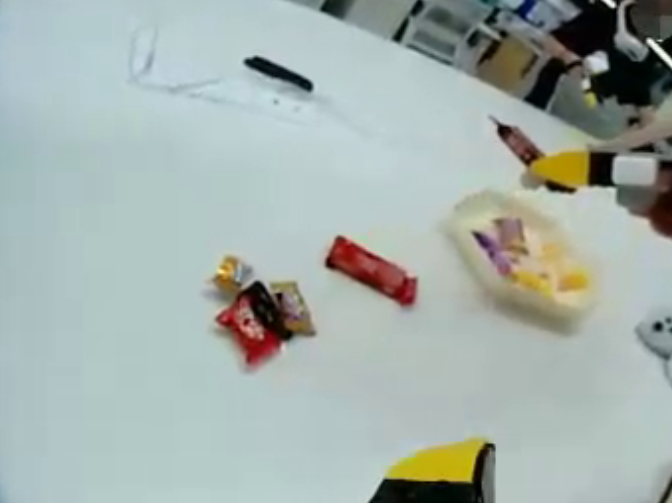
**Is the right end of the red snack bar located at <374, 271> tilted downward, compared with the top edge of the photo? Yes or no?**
yes

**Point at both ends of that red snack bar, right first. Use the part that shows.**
<417, 294> and <331, 248>

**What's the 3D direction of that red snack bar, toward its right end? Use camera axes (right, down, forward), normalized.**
[0.89, 0.46, -0.02]

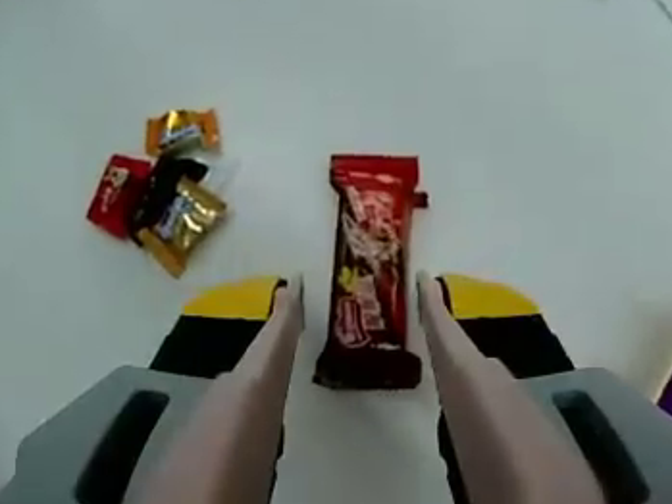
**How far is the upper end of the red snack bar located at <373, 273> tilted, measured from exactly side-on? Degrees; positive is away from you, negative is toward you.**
13

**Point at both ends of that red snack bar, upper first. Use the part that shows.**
<378, 156> and <366, 389>

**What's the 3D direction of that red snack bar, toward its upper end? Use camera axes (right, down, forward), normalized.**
[0.09, -0.96, 0.25]

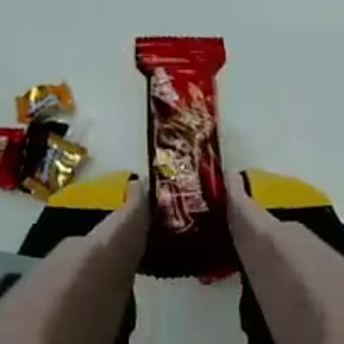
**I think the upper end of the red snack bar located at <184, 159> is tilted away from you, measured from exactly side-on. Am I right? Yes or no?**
yes

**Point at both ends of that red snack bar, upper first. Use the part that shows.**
<179, 36> and <190, 281>

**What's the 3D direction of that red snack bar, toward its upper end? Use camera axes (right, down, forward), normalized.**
[-0.02, -0.97, 0.26]

